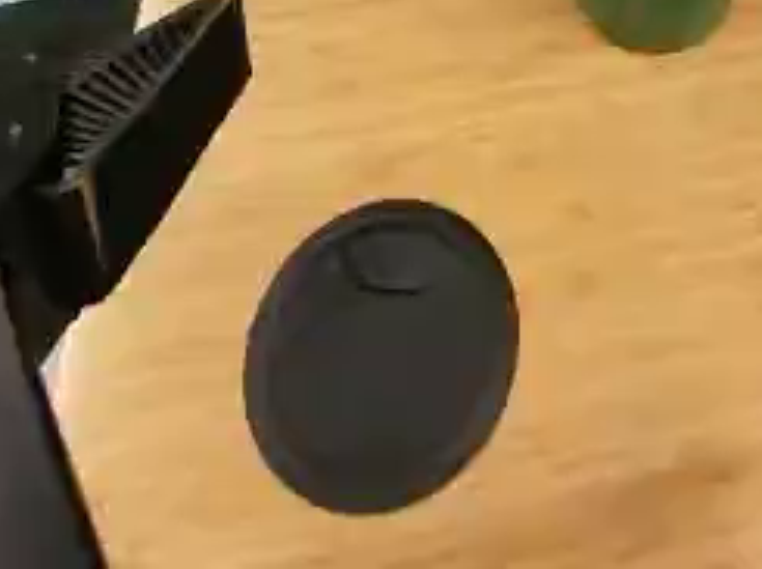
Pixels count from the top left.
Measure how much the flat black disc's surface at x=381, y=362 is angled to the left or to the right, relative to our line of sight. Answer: 11 degrees to the left
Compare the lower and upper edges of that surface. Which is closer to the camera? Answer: the lower edge
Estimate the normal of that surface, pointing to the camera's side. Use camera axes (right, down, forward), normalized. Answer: (-0.18, -0.30, -0.94)
